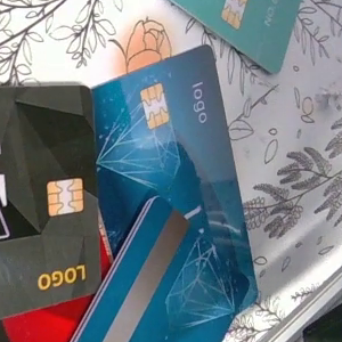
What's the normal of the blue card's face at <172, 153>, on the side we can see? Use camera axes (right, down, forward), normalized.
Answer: x=0.72, y=0.00, z=-0.69
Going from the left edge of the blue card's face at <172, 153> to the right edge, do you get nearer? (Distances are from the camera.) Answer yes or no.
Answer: No
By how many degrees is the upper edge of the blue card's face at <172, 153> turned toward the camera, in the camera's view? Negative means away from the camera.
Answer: -2
